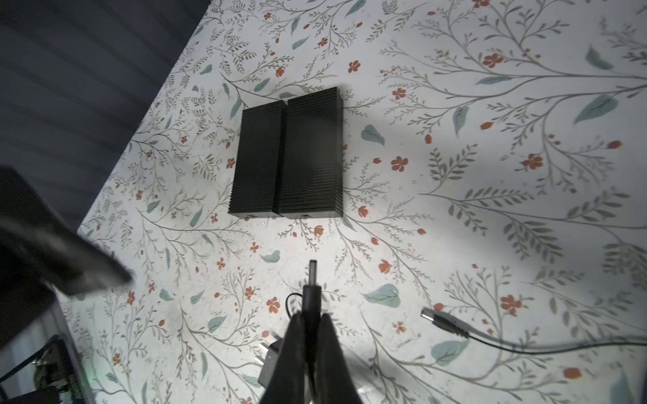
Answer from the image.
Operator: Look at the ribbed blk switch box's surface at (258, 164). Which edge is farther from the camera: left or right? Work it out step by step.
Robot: Normal (right, down, forward): (-0.35, -0.25, -0.90)
Result: the left edge
